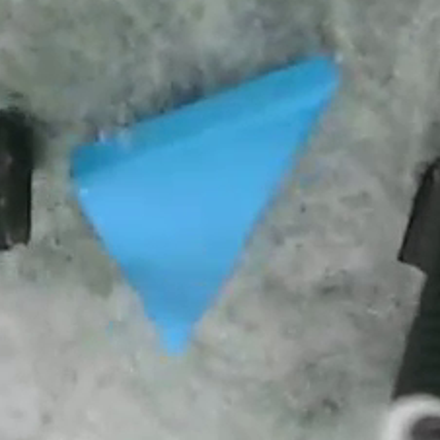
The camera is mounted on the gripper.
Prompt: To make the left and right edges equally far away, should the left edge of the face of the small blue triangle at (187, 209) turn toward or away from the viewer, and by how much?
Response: Turn it 7 degrees away from the viewer.

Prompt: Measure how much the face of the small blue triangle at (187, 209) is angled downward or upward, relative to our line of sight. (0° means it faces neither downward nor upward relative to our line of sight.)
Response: 37 degrees down.

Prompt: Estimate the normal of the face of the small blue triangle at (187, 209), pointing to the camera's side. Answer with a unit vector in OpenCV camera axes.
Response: (0.12, 0.60, -0.79)

